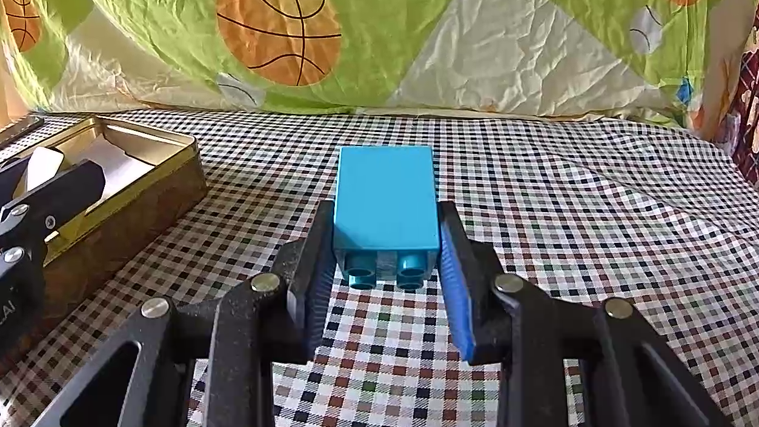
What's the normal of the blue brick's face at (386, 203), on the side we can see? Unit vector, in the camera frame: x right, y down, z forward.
x=-0.07, y=-0.46, z=-0.89
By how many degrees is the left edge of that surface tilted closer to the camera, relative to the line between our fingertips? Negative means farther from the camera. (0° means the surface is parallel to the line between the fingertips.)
-4
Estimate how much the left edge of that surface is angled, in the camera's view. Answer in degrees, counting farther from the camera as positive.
3
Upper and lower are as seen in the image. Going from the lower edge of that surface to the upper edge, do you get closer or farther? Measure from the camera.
Farther
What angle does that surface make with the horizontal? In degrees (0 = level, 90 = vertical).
26°
